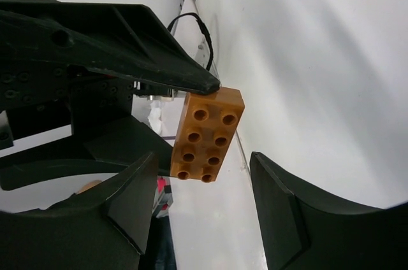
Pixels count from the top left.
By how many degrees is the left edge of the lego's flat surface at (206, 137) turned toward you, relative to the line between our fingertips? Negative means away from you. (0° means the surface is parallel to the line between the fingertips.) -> 0
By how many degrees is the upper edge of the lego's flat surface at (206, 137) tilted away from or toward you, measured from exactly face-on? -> Toward by 36 degrees.
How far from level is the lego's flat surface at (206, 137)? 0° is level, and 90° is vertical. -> 71 degrees.
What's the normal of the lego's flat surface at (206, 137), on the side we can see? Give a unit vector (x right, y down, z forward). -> x=-0.01, y=0.58, z=-0.81
